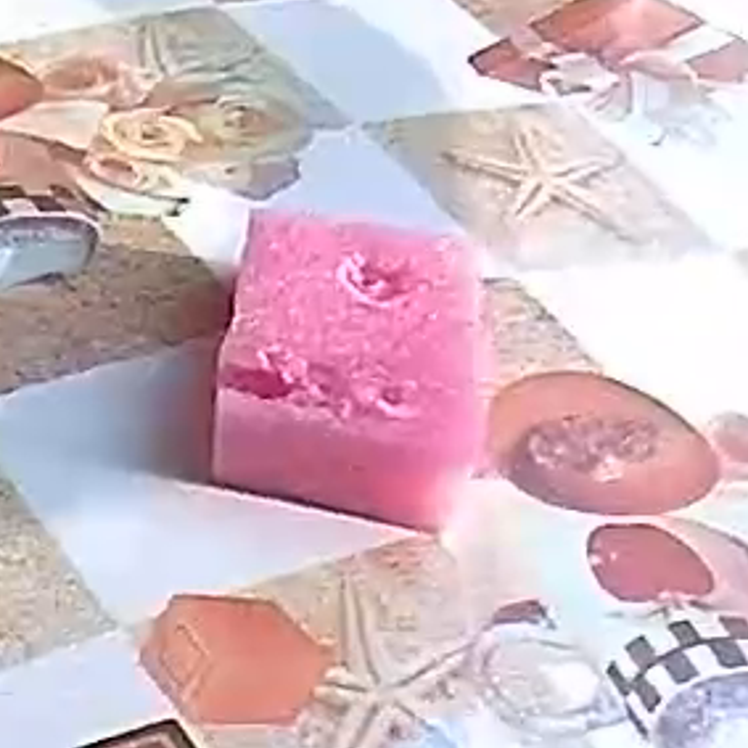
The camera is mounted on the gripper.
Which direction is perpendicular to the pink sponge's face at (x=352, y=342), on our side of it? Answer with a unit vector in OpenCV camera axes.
x=0.11, y=-0.74, z=-0.67
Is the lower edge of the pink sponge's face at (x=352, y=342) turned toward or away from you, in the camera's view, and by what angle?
toward by 49°
